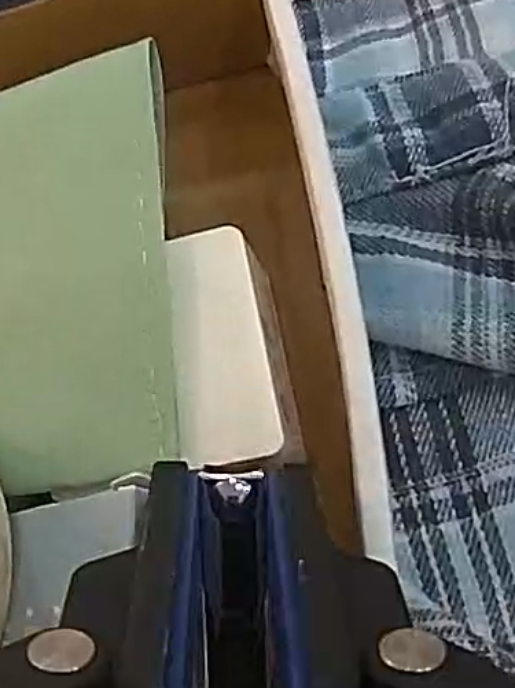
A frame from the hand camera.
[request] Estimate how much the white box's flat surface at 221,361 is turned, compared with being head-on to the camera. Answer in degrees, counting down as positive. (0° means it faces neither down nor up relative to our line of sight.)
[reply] -25
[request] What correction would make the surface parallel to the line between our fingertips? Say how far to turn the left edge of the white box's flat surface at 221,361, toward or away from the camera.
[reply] Turn it 11 degrees toward the camera.
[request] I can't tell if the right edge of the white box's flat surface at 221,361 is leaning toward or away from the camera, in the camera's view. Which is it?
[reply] Toward the camera.
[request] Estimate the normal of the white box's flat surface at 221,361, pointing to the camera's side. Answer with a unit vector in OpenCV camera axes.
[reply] x=-0.14, y=-0.44, z=-0.89
